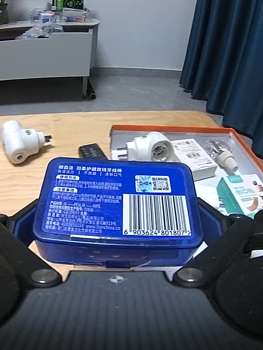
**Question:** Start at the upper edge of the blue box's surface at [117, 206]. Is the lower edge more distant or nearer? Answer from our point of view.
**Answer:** nearer

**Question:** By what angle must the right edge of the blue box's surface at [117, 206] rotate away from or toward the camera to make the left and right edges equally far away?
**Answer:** turn it 3° toward the camera

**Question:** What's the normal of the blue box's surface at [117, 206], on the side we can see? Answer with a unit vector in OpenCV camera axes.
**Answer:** x=0.09, y=-0.62, z=-0.78

